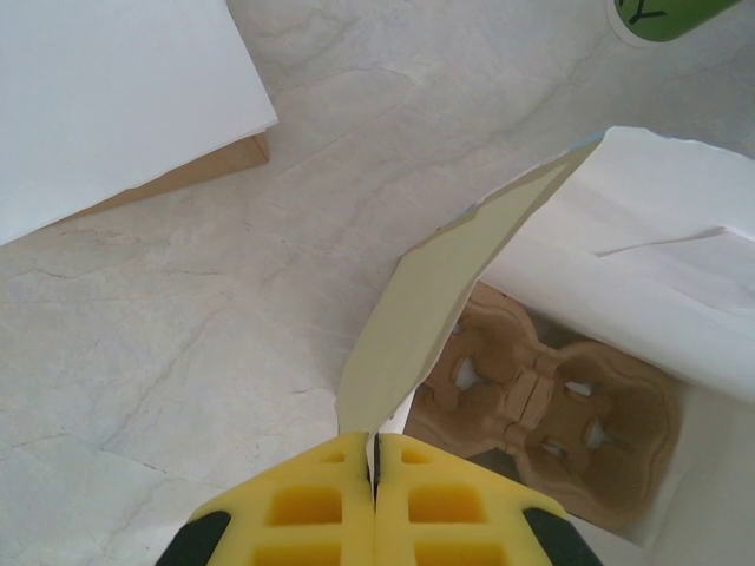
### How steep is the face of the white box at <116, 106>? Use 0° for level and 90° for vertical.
2°

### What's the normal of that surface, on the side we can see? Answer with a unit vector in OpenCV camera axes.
(0.06, -0.05, -1.00)

